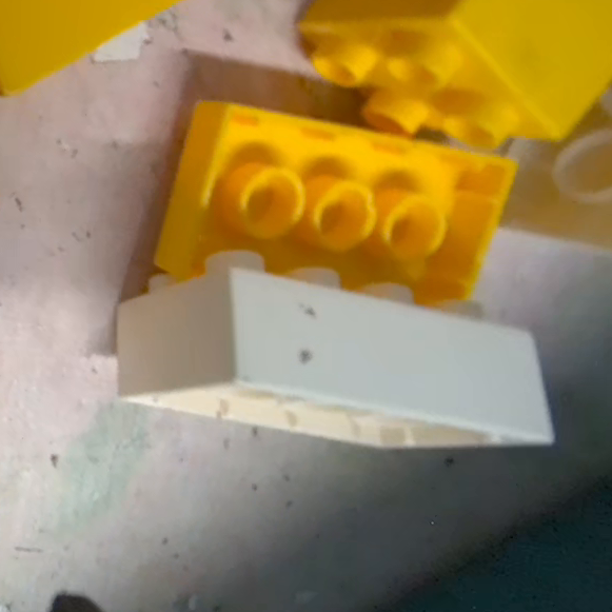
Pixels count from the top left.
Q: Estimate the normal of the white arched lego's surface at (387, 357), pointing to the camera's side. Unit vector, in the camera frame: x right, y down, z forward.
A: [0.71, -0.09, -0.70]
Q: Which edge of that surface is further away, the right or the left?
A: The right edge
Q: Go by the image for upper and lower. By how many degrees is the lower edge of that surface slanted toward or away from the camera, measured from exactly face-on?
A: 4 degrees toward the camera
